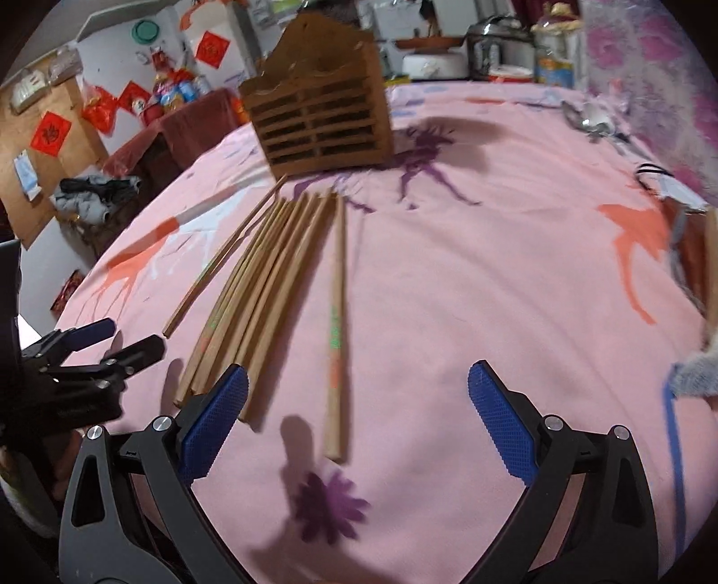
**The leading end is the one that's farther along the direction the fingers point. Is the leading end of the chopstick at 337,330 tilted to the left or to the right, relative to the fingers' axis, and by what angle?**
left by 1°

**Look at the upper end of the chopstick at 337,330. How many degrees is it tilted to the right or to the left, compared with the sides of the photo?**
right by 2°

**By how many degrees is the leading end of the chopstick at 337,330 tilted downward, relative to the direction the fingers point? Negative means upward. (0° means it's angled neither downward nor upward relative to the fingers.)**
-33

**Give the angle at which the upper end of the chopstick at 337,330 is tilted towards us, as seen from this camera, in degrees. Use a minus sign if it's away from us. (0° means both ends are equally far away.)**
-44

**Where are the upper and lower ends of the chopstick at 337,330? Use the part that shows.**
343,196 and 334,462

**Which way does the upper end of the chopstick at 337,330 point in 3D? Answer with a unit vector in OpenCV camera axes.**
x=-0.02, y=-0.75, z=0.66

